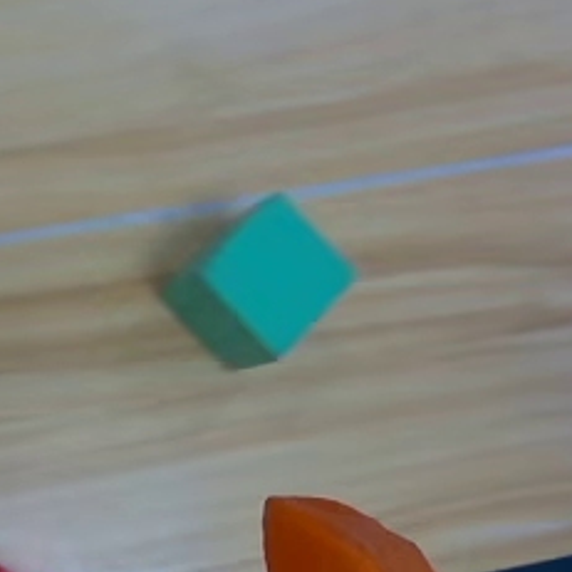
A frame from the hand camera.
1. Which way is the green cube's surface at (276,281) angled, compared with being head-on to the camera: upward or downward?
up
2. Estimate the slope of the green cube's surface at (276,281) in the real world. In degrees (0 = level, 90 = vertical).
1°
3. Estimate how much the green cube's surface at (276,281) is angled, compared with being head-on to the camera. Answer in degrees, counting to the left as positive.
-24
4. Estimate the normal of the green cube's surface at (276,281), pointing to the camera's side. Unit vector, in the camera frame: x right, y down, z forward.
(0.41, -0.20, -0.89)
